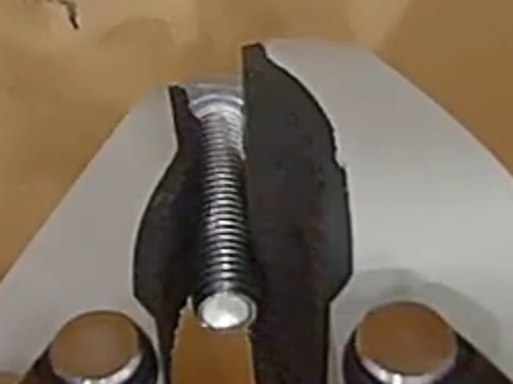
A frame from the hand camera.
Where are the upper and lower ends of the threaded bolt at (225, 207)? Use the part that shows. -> (218, 85) and (231, 332)
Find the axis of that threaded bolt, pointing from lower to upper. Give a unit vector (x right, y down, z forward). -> (-0.06, -1.00, 0.04)
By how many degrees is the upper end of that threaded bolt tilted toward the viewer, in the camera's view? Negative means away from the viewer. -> -1
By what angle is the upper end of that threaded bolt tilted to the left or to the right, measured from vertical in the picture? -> 3° to the left.
